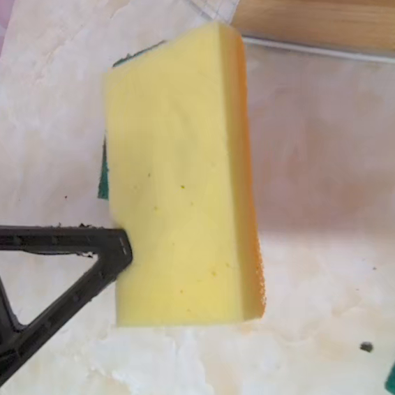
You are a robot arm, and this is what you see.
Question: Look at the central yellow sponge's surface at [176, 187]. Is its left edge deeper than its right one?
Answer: Yes

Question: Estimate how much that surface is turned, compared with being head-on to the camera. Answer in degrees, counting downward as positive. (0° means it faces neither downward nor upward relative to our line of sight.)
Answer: -6

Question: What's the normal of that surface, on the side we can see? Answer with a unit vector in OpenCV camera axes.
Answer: [-0.63, -0.07, -0.77]

